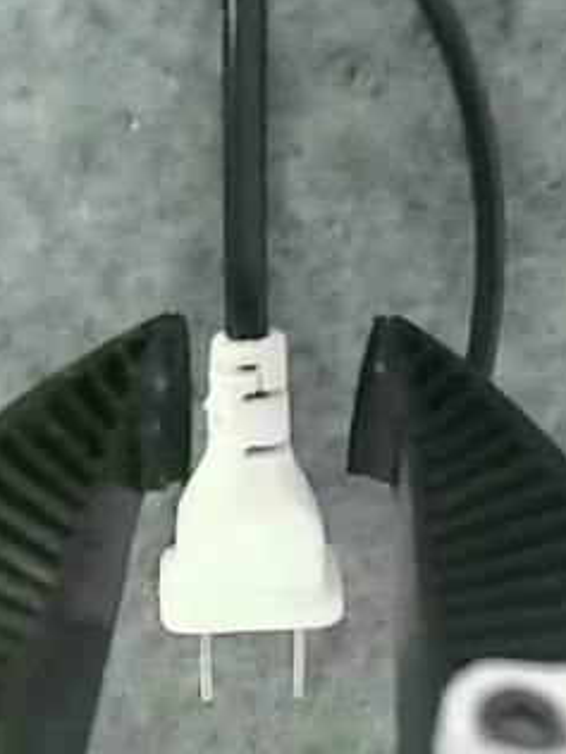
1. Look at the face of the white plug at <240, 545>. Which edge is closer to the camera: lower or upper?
The upper edge
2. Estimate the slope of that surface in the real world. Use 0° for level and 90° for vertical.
6 degrees
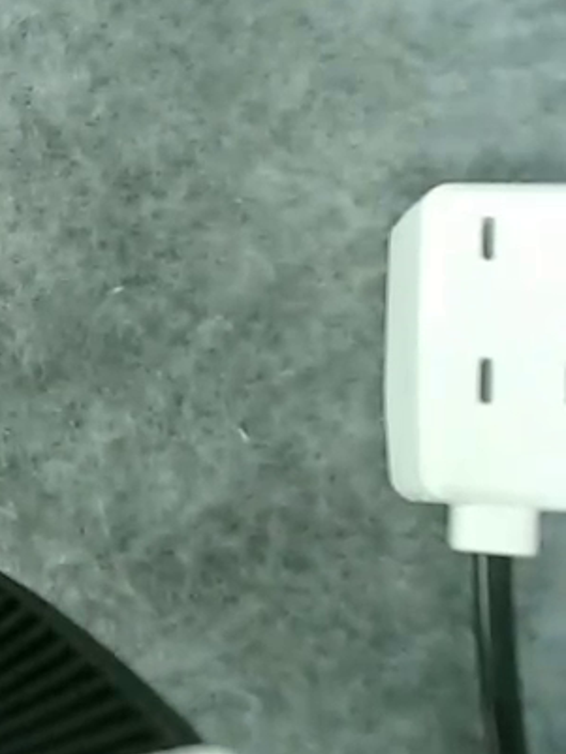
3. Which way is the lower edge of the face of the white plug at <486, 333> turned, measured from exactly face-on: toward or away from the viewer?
Toward the viewer
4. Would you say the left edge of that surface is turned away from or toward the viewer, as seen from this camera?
Toward the viewer
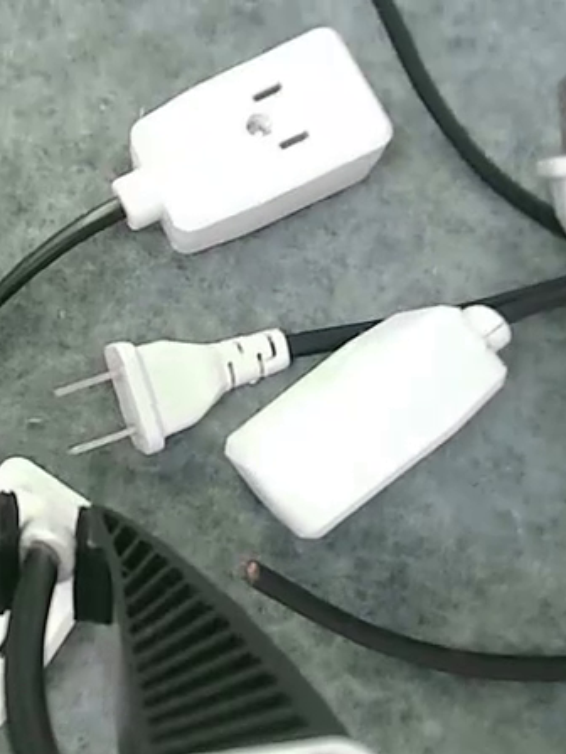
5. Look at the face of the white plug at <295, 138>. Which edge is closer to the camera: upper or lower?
The lower edge
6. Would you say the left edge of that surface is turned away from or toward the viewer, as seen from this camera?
Toward the viewer
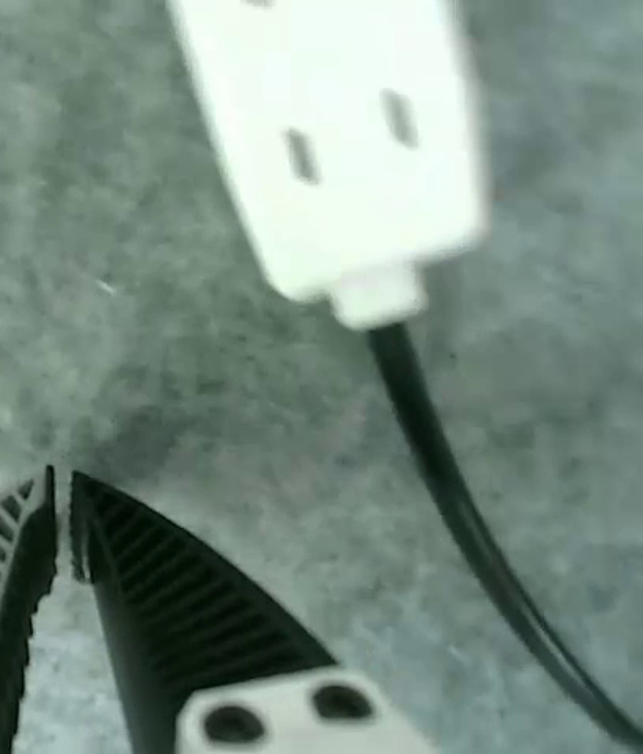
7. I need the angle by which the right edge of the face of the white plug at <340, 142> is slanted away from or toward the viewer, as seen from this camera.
Away from the viewer by 8 degrees
